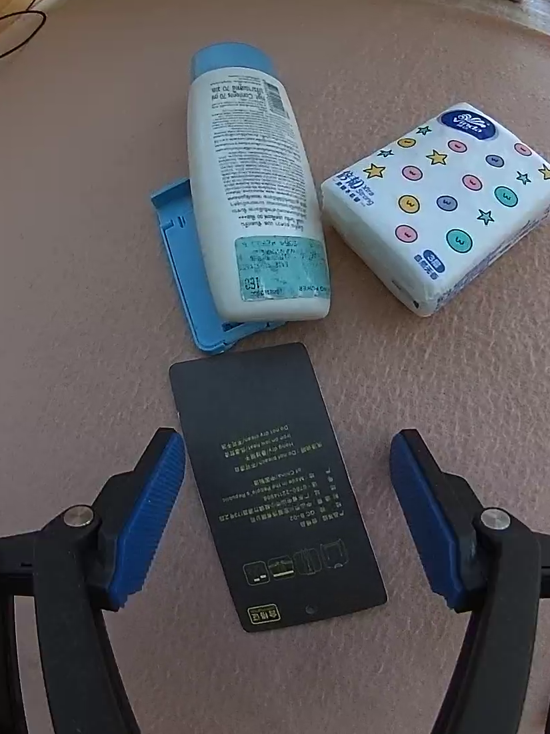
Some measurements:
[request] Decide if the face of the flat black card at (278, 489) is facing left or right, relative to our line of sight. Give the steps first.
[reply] Normal (right, down, forward): [-0.21, -0.23, -0.95]
Result: left
